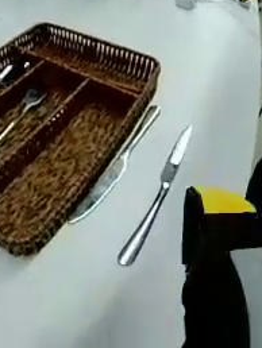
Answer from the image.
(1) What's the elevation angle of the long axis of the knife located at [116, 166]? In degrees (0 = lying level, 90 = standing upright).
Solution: 0°
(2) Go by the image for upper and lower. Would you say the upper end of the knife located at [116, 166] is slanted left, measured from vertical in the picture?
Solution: no
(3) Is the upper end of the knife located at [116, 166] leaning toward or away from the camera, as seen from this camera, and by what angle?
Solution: 35° away
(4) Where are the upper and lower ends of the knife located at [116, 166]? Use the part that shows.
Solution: [155, 104] and [73, 225]
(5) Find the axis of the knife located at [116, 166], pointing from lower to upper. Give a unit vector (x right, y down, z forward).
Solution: (0.43, -0.72, 0.54)
